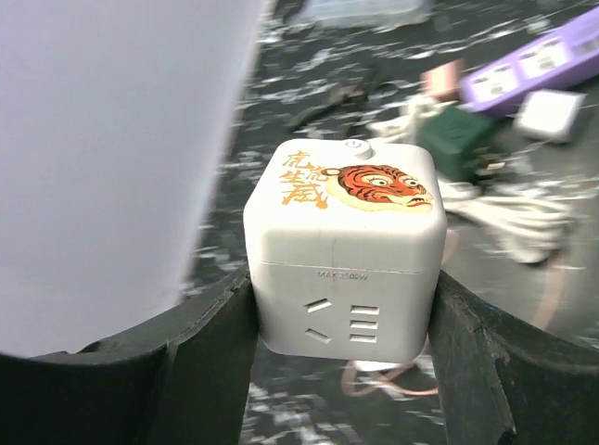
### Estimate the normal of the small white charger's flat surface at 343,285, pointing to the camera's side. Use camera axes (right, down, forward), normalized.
(-0.20, 0.50, -0.84)

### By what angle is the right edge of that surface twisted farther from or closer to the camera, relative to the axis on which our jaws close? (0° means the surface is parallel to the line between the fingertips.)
Closer to the camera by 6°

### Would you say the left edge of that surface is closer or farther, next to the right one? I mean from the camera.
Farther

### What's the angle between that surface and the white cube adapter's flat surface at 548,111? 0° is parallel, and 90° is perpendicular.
52°

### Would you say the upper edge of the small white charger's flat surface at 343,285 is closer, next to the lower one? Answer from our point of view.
Yes

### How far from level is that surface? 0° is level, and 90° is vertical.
54°

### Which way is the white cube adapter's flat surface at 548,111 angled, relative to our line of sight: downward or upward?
Upward

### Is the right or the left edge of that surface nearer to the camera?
The right edge

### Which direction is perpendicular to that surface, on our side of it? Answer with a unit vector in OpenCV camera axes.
(-0.68, -0.21, -0.70)

